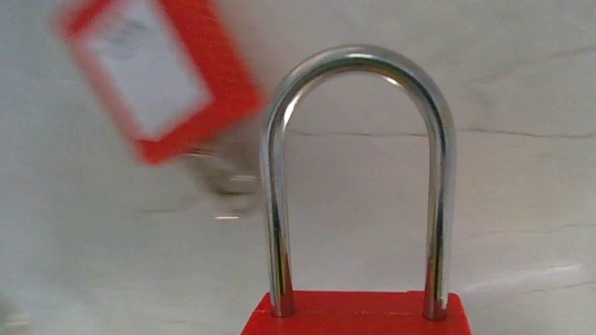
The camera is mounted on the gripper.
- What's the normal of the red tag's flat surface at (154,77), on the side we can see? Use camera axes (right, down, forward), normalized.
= [-0.41, 0.24, -0.88]
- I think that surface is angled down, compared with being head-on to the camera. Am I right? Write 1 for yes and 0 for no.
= 1
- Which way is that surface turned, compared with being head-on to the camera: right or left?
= Left.
